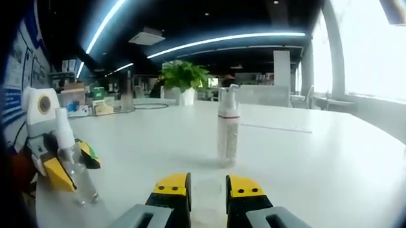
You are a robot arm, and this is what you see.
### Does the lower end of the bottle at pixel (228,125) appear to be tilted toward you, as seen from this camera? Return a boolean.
false

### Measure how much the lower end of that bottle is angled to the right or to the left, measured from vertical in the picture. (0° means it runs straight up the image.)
left by 1°

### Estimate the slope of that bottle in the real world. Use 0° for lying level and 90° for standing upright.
88°

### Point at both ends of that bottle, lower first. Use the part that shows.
(226,166) and (228,84)

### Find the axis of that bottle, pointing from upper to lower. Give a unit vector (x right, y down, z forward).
x=0.01, y=0.99, z=0.16

